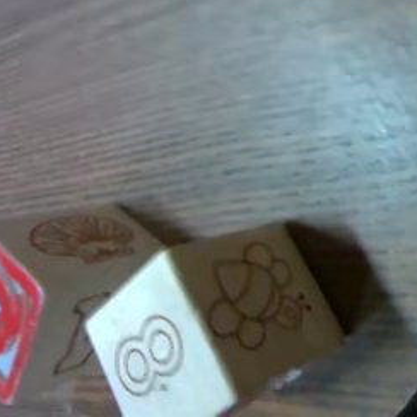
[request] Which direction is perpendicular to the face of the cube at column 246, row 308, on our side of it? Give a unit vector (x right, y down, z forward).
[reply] (0.49, -0.46, -0.74)
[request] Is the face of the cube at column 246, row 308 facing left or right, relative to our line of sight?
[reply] right
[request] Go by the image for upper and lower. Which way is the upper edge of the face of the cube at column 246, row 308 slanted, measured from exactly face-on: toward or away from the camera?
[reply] away from the camera
